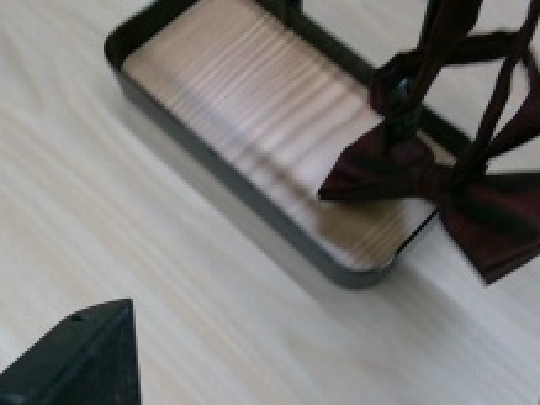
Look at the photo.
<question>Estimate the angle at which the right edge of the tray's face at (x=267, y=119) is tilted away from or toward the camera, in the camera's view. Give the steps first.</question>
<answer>Normal (right, down, forward): (-0.04, -0.46, -0.89)
Result: Toward by 3°.</answer>
